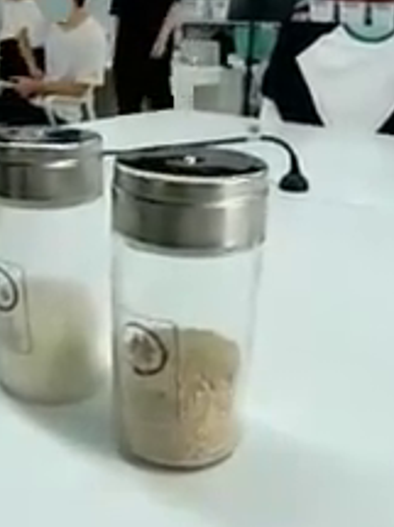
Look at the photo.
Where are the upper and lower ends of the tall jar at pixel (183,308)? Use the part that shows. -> (194,148) and (172,465)
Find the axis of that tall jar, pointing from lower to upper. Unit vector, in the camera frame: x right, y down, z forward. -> (0.07, -0.91, -0.40)
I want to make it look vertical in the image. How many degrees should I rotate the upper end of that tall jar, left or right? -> Turn it 4 deg left.
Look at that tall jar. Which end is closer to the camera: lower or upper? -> The upper end.
